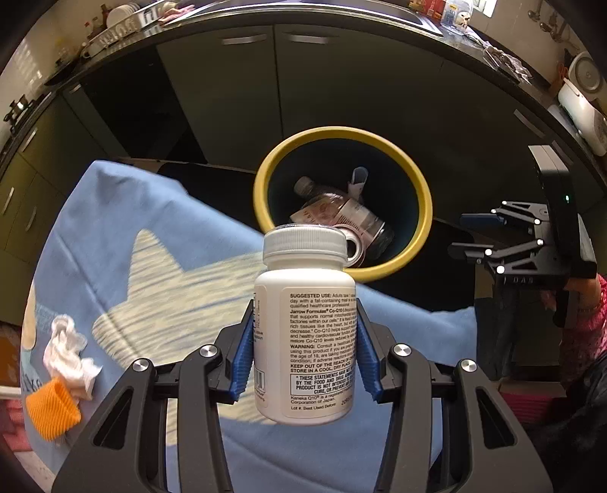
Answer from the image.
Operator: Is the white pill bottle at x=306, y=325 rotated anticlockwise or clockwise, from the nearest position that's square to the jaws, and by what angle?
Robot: 0°
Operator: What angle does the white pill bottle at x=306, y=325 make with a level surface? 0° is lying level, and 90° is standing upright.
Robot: 1°
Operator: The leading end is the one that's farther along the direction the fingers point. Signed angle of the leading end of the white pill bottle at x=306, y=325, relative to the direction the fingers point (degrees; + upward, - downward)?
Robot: 55
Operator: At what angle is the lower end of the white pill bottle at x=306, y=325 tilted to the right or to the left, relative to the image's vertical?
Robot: 0°
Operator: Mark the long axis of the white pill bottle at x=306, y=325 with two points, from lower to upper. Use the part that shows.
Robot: x=305, y=425 and x=306, y=224
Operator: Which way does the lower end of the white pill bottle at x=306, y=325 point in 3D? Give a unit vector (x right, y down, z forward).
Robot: [0.00, 0.94, -0.34]
